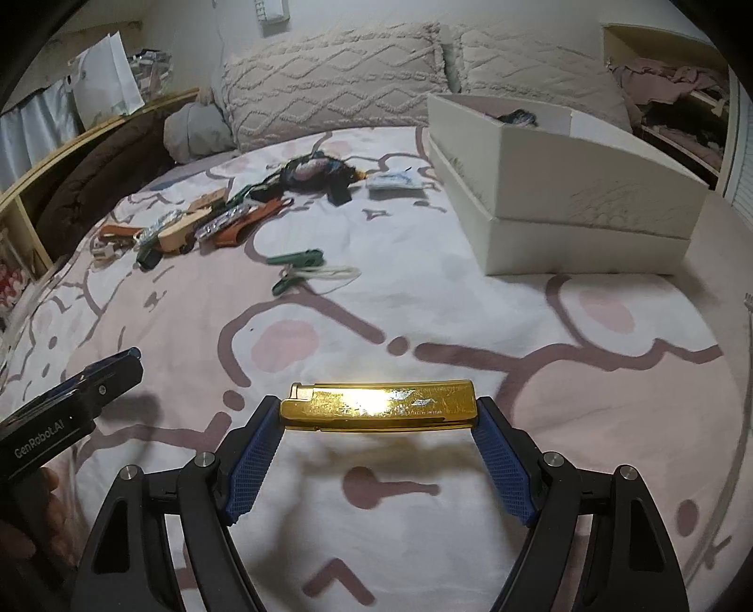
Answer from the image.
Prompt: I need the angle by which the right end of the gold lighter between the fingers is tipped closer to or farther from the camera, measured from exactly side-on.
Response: Closer to the camera by 1 degree

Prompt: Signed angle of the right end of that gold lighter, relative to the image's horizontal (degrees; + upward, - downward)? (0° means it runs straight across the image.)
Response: 1

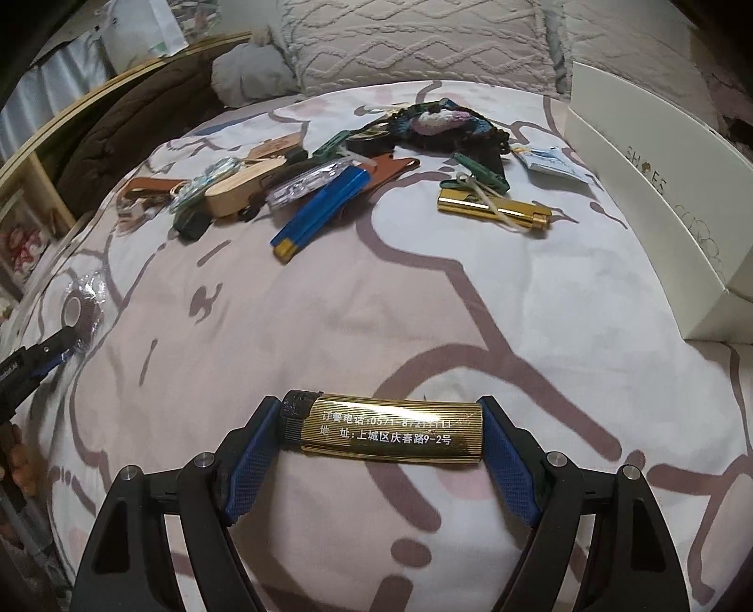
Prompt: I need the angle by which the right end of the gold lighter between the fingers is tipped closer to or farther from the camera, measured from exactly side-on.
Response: Closer to the camera by 7 degrees

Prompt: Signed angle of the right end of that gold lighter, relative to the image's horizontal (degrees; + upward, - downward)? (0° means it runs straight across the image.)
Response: -6

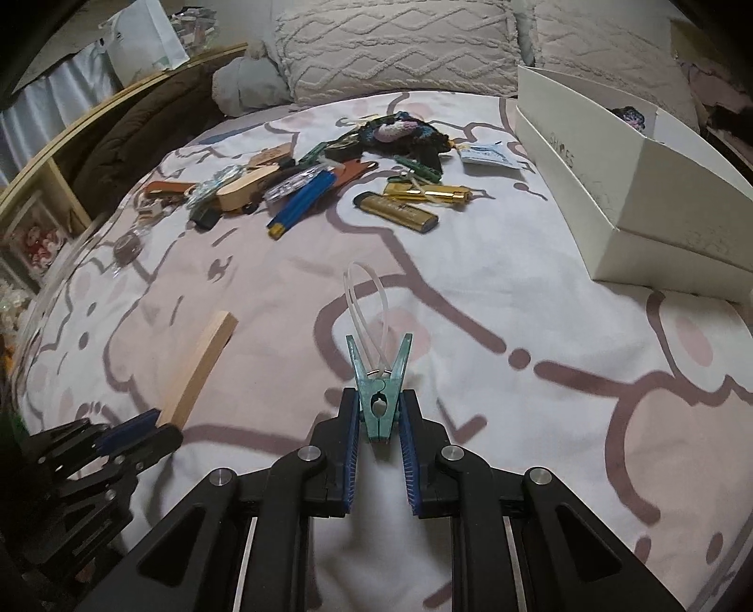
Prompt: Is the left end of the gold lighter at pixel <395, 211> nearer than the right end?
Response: Nope

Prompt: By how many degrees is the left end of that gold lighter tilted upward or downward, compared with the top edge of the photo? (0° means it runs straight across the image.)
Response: Upward by 22 degrees

